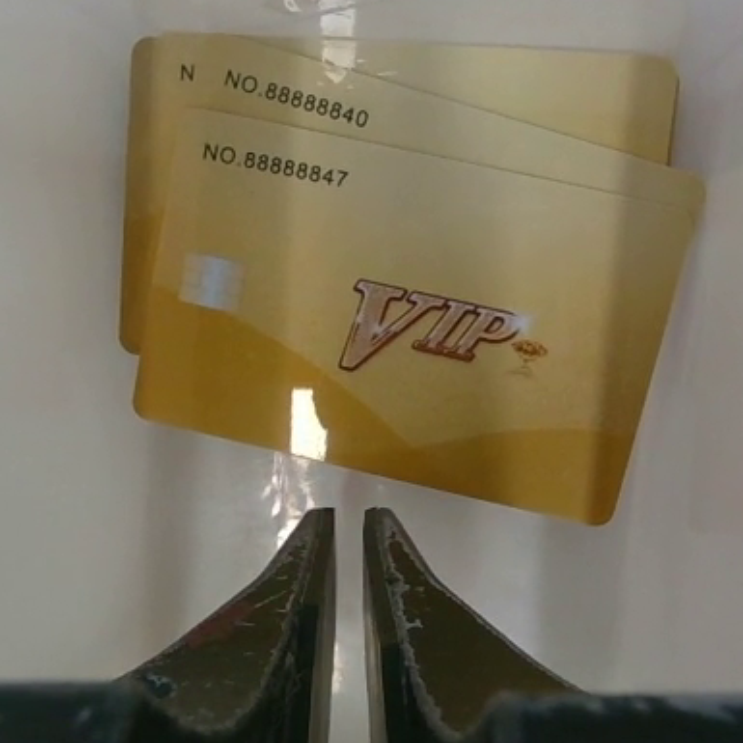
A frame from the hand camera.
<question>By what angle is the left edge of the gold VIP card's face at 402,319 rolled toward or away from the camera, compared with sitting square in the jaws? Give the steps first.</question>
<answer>Normal (right, down, forward): [-0.02, 0.03, -1.00]
Line between the fingertips: [1.00, 0.01, 0.01]
Result: 2 deg away from the camera</answer>
